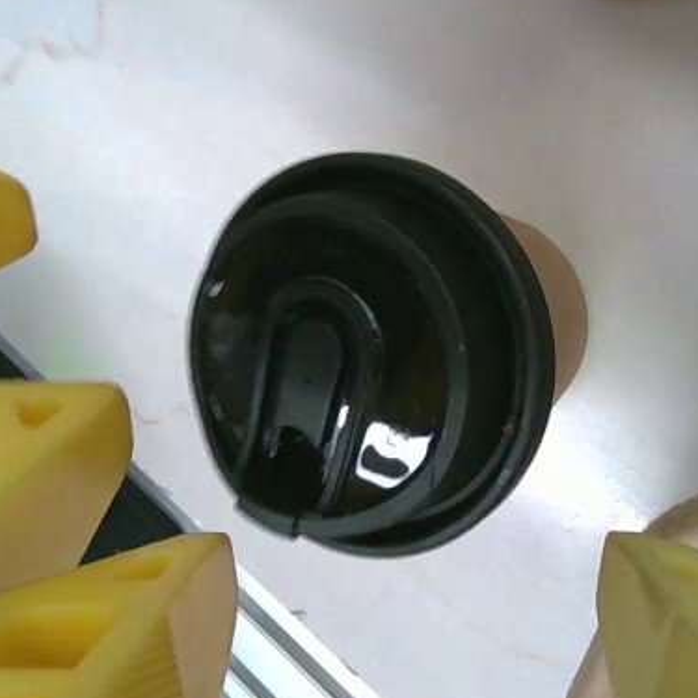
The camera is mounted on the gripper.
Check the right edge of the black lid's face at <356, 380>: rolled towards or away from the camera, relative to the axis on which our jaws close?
Towards.
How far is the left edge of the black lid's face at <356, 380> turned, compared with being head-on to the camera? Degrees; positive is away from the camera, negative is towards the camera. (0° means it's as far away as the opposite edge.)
29
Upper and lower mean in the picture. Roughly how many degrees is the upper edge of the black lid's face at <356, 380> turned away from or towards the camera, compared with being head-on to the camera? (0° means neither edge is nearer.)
9° towards.
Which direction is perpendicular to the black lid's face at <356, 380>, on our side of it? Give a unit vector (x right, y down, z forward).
(-0.49, 0.10, -0.86)
